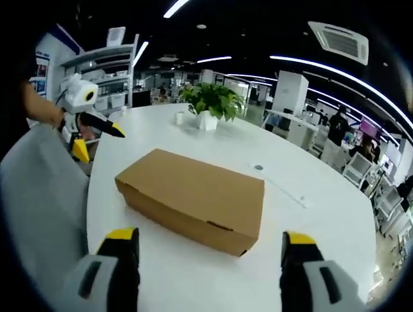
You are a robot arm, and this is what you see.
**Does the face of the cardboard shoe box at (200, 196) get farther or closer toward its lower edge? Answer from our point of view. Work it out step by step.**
Normal (right, down, forward): (0.10, -0.87, -0.48)
Result: Closer.

